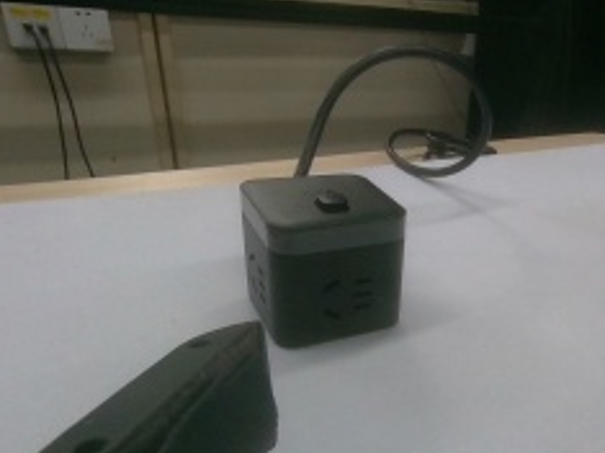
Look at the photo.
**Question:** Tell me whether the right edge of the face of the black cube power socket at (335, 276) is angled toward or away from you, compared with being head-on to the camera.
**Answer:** Away

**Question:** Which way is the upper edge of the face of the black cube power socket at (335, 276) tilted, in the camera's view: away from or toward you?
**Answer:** Toward

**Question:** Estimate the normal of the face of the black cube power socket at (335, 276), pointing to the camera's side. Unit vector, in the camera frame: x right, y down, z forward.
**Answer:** (0.28, 0.38, -0.88)

